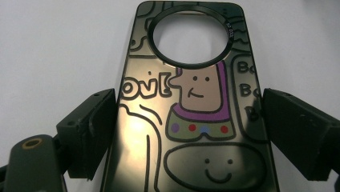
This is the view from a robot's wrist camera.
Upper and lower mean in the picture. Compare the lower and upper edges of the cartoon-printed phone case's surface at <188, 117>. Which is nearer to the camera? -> Lower.
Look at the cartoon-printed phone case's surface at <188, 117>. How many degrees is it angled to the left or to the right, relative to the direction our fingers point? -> 2 deg left.
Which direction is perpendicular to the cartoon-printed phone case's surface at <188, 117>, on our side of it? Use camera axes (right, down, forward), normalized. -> (-0.02, -0.44, -0.90)
